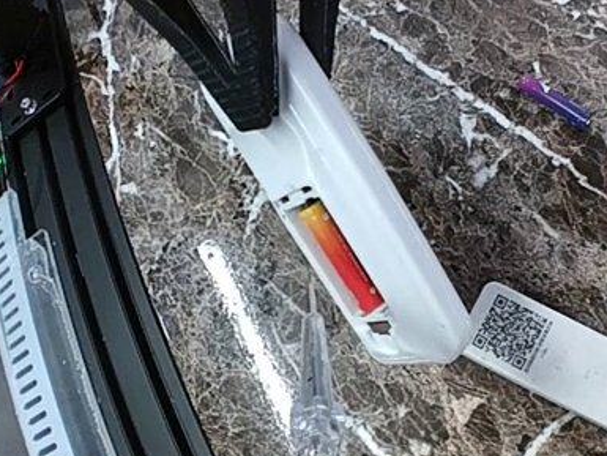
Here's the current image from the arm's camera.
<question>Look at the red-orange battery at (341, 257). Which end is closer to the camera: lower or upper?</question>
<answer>upper</answer>
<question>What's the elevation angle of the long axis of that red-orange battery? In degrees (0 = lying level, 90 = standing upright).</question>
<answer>37°</answer>
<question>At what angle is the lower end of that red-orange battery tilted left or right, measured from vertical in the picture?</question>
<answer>right by 33°</answer>
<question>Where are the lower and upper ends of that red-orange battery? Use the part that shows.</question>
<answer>(375, 310) and (307, 204)</answer>
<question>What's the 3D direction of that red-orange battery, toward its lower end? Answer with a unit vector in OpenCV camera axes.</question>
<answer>(0.53, 0.82, 0.22)</answer>
